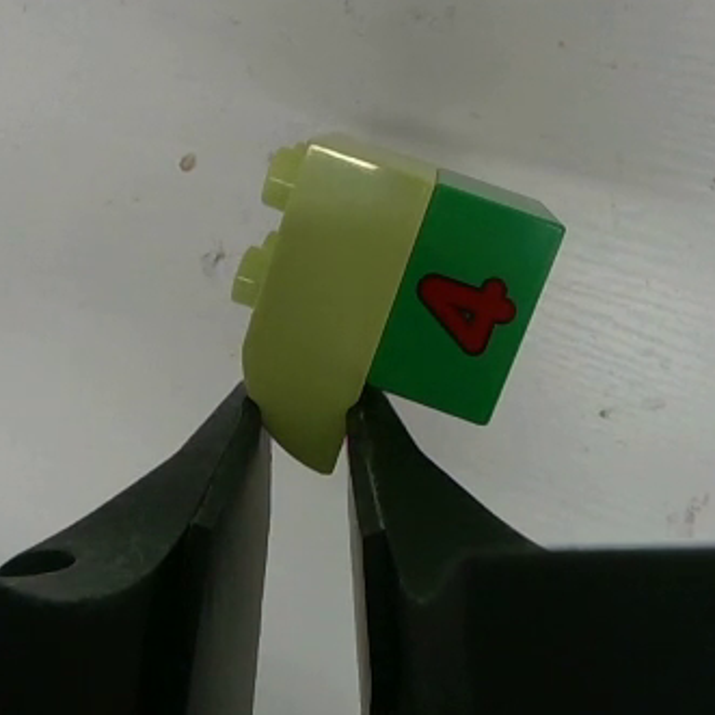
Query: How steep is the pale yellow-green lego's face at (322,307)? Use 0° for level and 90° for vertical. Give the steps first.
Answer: Normal (right, down, forward): [-0.08, 0.41, -0.91]
Up: [-0.33, 0.46, -0.83]
Result: 15°
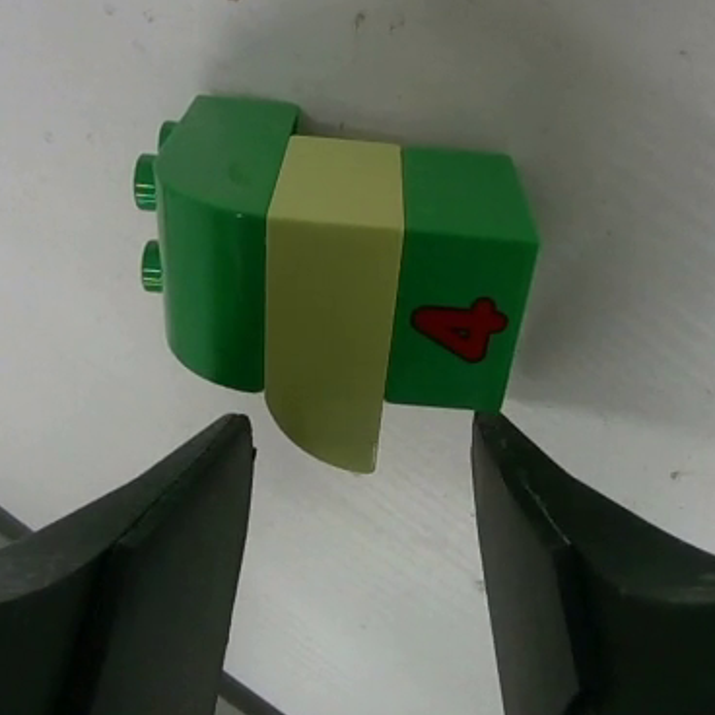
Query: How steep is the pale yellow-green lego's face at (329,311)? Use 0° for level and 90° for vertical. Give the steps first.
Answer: Normal (right, down, forward): [-0.06, 0.56, -0.83]
Up: [-0.41, 0.52, -0.75]
Result: 20°
